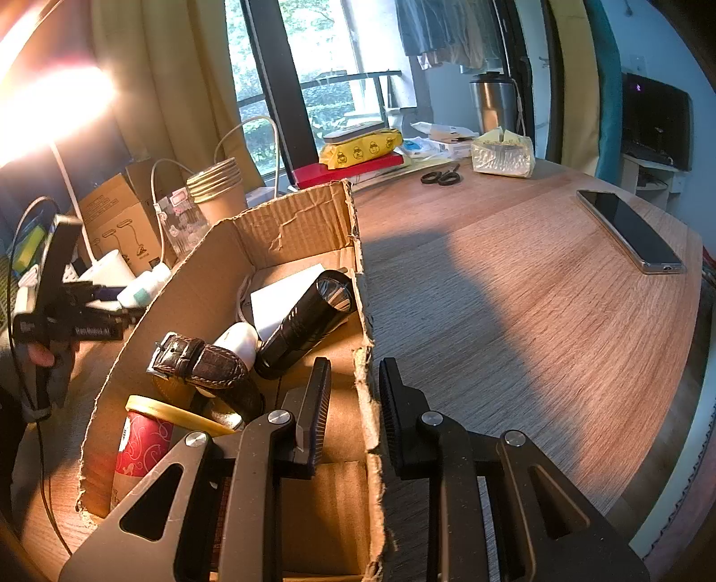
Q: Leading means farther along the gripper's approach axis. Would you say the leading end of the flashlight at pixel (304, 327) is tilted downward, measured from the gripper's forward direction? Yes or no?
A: Yes
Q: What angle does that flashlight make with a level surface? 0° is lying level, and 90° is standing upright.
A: 41 degrees
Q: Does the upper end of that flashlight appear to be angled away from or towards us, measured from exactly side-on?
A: Towards us
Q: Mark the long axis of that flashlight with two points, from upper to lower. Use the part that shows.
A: (350, 279) and (259, 375)
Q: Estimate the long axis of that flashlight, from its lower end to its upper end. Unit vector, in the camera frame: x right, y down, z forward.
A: (0.60, -0.59, -0.55)
